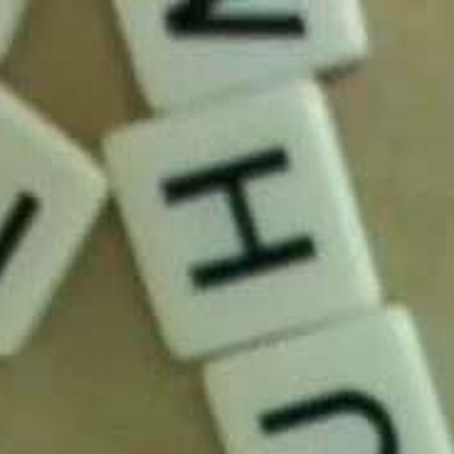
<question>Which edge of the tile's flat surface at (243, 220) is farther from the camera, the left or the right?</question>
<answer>left</answer>
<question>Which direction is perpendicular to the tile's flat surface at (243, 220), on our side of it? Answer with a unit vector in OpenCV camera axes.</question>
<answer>(-0.26, 0.04, -0.97)</answer>
